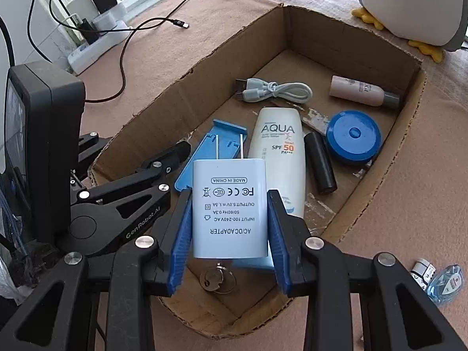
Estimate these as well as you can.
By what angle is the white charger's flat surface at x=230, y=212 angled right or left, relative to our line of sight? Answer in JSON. {"direction": "left", "degrees": 2}
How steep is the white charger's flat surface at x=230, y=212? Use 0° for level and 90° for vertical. 13°
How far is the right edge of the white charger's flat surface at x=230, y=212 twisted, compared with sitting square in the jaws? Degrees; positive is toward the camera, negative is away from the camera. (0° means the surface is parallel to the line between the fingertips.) 3
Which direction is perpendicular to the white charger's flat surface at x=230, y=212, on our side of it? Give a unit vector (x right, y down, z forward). (-0.03, -0.20, -0.98)
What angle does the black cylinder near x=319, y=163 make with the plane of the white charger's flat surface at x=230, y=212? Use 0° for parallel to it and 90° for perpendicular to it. 12°
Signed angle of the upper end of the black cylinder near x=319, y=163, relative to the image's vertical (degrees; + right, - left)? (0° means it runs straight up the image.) -16
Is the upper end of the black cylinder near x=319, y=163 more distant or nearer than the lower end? More distant
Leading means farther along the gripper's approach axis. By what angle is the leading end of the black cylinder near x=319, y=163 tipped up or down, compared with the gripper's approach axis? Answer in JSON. {"direction": "up", "degrees": 42}
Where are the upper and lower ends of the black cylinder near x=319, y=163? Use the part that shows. x=311, y=132 and x=328, y=193
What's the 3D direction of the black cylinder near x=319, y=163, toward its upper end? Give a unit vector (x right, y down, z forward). (-0.09, -0.91, 0.40)
